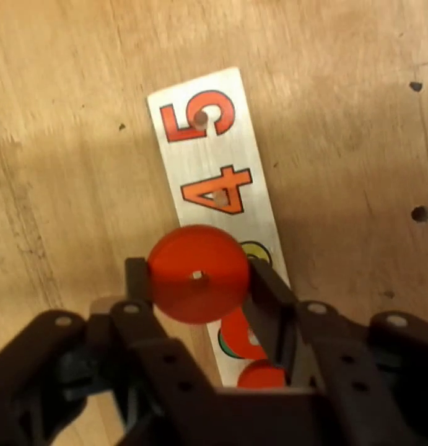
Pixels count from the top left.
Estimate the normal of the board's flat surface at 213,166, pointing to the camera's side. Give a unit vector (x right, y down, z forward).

(-0.03, 0.17, -0.99)

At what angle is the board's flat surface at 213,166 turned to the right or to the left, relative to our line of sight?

1 degree left

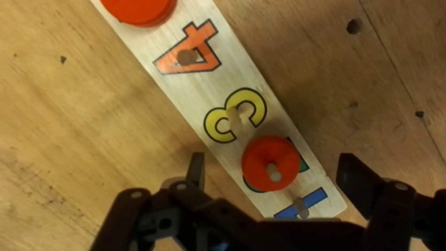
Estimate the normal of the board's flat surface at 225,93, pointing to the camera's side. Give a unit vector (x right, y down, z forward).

(0.03, 0.30, -0.95)

